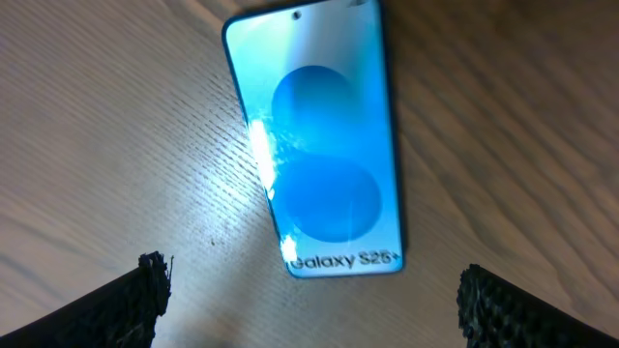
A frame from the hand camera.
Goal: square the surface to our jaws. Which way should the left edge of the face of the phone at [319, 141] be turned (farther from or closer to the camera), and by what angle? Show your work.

Normal (right, down, forward): (-0.12, 0.41, -0.90)
Line between the fingertips: (1.00, 0.01, -0.01)
Result: Turn it closer to the camera by 6 deg

